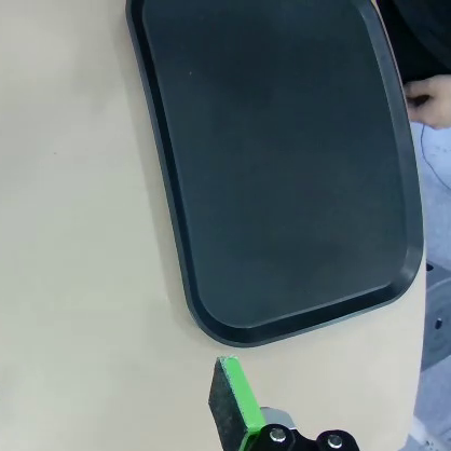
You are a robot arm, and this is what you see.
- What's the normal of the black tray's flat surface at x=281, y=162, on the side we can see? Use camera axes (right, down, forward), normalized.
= x=0.31, y=0.07, z=-0.95
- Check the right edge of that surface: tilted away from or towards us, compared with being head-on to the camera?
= away
